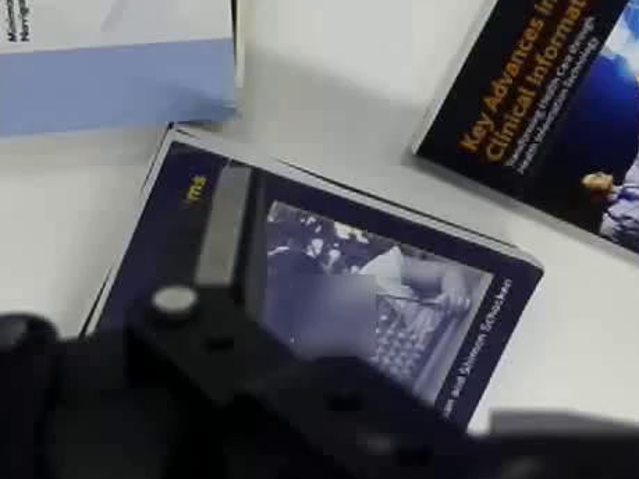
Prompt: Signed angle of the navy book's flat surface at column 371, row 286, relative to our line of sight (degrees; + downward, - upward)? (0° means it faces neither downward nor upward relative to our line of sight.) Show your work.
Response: Normal (right, down, forward): x=0.19, y=0.40, z=-0.90
Result: 27

